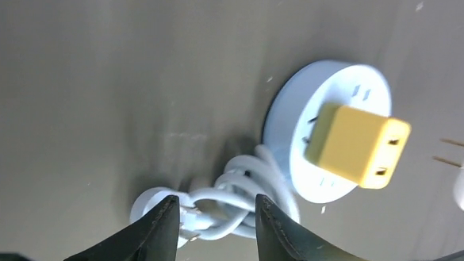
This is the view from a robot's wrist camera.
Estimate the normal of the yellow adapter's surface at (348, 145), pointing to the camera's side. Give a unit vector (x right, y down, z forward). [-0.80, -0.06, -0.60]
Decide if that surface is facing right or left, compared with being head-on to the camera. Left.
